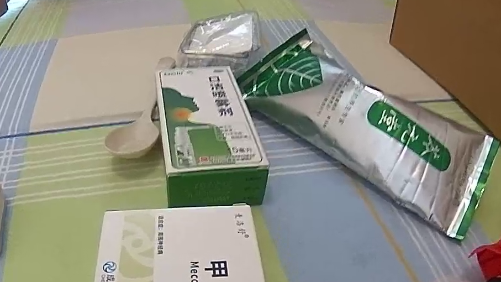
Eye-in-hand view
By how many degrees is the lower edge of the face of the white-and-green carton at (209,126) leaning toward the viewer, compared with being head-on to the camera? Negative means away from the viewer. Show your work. Normal (right, down, forward): x=0.09, y=-0.78, z=-0.62
Result: 54
